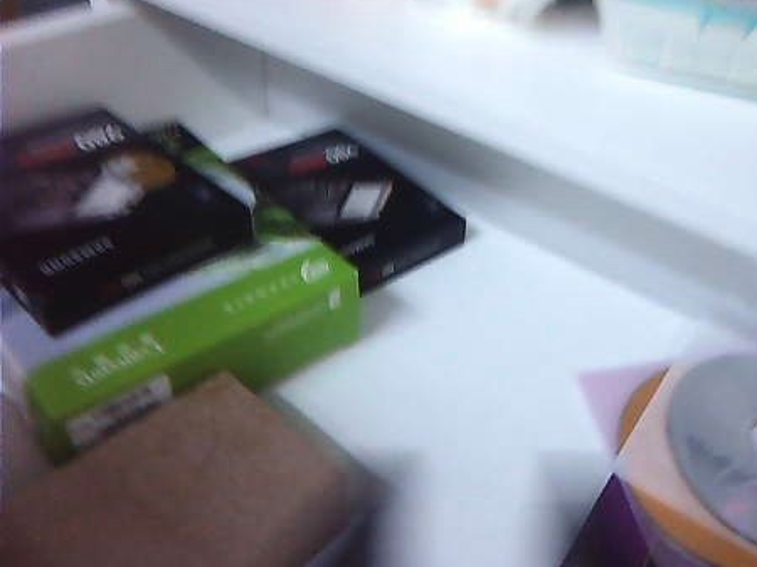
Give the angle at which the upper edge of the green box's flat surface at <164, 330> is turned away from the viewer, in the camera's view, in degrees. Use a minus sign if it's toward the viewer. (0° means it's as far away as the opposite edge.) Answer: 44
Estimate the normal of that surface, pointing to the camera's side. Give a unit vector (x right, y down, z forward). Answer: [0.01, -0.72, -0.69]
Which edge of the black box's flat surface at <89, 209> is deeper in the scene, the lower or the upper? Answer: the upper edge
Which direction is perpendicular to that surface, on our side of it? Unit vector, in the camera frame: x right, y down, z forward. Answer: [-0.01, -0.74, -0.68]
